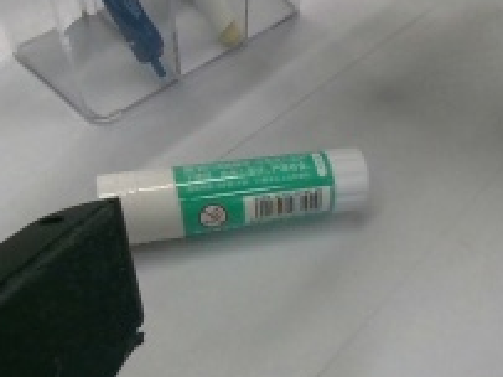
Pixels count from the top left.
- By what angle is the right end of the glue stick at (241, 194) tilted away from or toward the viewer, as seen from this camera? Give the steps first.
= Ends: right (368, 178); left (101, 212)
Axis, left to right (right, down, forward): x=0.98, y=-0.14, z=0.14
Result: Away by 8°
